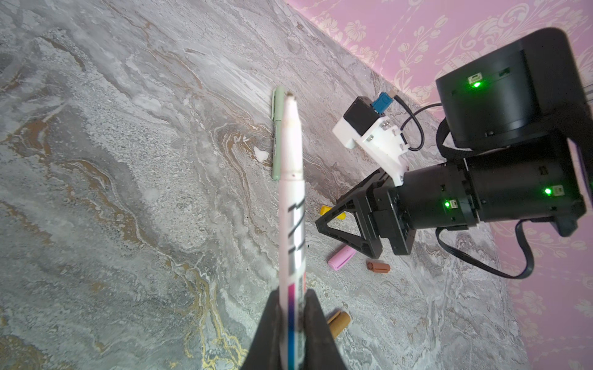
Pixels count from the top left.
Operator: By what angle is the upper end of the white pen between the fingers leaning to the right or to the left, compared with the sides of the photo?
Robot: 0°
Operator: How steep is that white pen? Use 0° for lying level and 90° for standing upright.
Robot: 16°
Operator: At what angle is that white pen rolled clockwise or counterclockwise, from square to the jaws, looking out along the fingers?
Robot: 0°
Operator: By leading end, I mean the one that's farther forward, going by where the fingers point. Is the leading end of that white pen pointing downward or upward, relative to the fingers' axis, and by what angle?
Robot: 61° upward
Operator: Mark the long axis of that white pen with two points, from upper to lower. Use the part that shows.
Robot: column 291, row 92 and column 293, row 369
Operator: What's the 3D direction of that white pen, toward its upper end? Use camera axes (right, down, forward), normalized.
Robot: x=-0.01, y=-1.00, z=0.02
